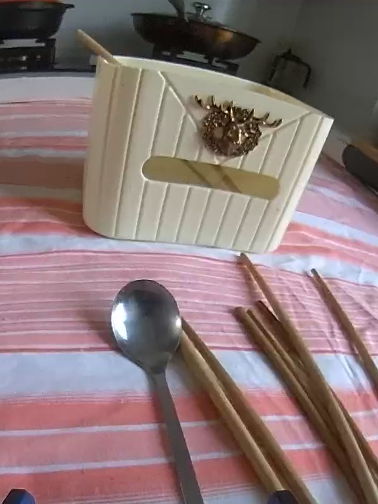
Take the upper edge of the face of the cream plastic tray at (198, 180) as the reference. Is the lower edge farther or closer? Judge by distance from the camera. Farther
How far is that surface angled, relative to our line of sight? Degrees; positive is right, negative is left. 14
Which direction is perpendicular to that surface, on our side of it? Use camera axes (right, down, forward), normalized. x=0.20, y=0.57, z=-0.80
